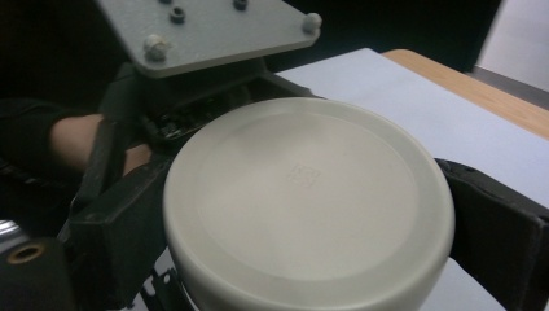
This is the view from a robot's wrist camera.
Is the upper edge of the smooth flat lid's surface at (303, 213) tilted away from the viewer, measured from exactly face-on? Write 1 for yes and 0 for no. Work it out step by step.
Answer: Normal (right, down, forward): [0.02, -0.72, -0.70]
Result: 1
